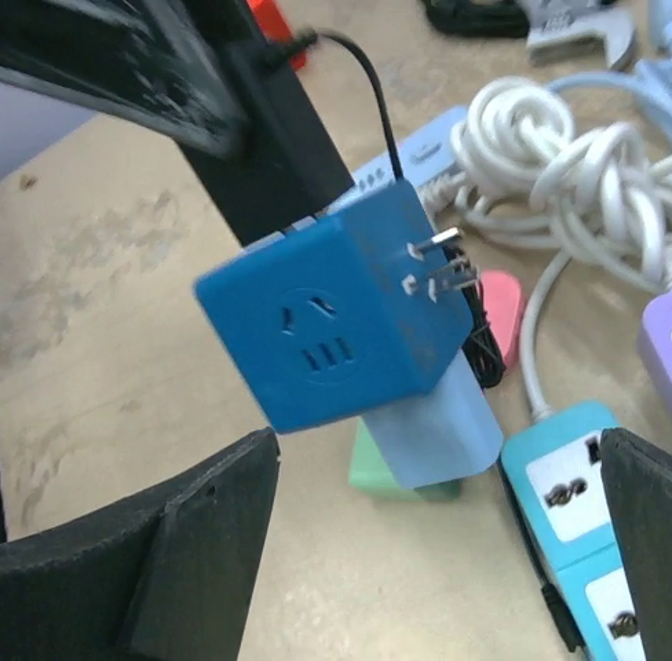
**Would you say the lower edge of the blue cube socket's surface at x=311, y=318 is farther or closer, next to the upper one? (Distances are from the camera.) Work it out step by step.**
Normal (right, down, forward): x=-0.36, y=0.36, z=-0.86
Result: Farther

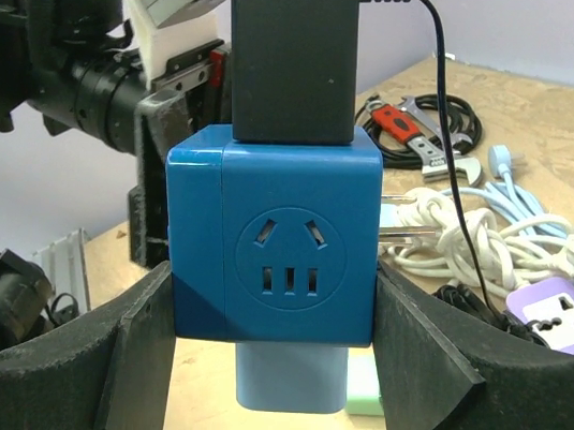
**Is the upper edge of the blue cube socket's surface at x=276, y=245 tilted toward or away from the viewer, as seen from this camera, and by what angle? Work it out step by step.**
Normal (right, down, forward): x=0.00, y=0.26, z=-0.97
Result: 19 deg toward the viewer

